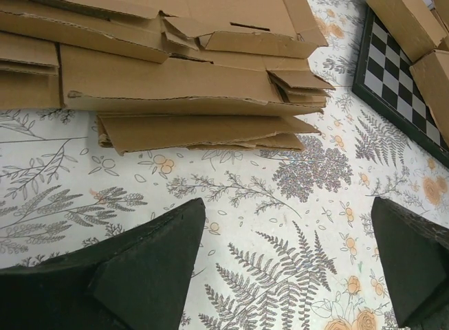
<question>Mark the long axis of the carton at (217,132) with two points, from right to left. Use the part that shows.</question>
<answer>(318,132) and (98,133)</answer>
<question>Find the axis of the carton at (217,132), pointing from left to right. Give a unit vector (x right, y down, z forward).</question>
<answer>x=0.90, y=-0.08, z=0.44</answer>
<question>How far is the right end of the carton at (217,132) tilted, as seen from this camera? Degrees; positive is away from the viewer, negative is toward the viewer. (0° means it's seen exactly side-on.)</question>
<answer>28</answer>
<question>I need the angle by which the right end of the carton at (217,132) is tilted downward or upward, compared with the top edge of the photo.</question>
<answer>0 deg</answer>
